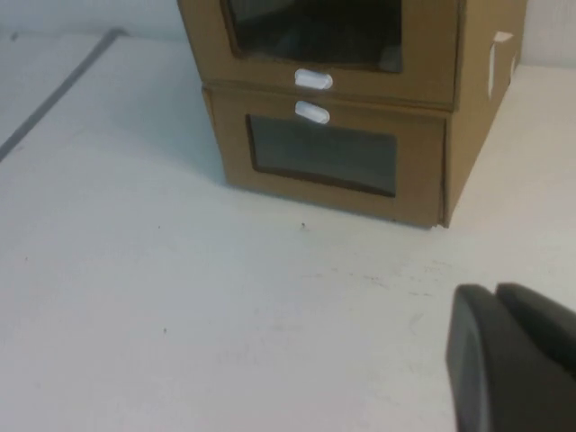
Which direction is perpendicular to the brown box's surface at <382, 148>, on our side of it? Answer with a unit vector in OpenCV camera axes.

(-0.47, 0.68, -0.57)

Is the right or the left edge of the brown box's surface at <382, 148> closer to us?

right

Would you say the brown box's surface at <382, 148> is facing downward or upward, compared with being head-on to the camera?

down

